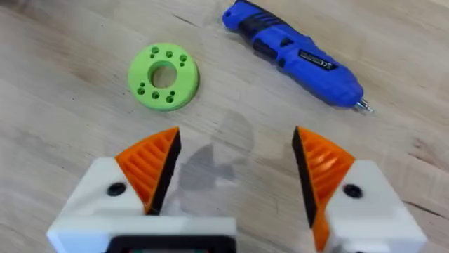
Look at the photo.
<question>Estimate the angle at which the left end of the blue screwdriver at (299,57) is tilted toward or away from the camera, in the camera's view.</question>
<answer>away from the camera by 6°</answer>
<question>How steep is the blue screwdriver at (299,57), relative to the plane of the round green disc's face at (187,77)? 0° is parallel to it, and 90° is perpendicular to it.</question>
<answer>3°</answer>
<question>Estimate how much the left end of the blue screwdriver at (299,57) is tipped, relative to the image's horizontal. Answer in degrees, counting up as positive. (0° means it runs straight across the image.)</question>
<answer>37</answer>
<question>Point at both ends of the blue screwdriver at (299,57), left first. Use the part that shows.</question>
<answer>(229,4) and (371,112)</answer>
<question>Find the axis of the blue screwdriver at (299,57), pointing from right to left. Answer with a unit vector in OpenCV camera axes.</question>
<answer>(-0.75, -0.64, 0.14)</answer>
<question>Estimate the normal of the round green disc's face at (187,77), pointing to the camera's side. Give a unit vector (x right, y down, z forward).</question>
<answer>(0.01, -0.14, -0.99)</answer>
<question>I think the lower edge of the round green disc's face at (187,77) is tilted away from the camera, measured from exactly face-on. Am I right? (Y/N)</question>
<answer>N</answer>
